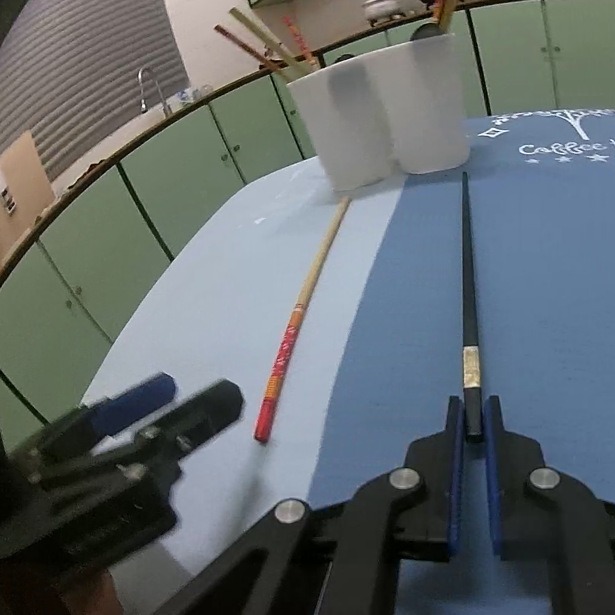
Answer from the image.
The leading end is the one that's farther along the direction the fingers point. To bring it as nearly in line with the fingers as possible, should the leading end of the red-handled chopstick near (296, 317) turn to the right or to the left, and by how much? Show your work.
Ends: upper (348, 197); lower (259, 442)
Axis, lower to upper (right, down, forward): x=0.25, y=-0.67, z=0.70
Fingers: x=0.42, y=-0.23, z=0.88
Result: turn it 5 degrees to the right

